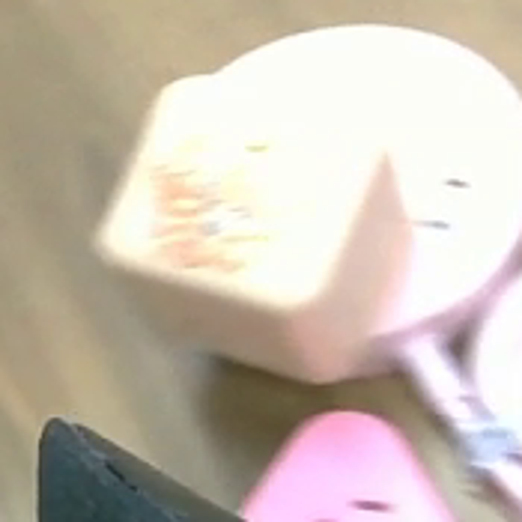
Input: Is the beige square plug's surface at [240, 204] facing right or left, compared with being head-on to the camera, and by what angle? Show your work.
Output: Normal (right, down, forward): [-0.19, -0.38, -0.91]
Result: left by 13°
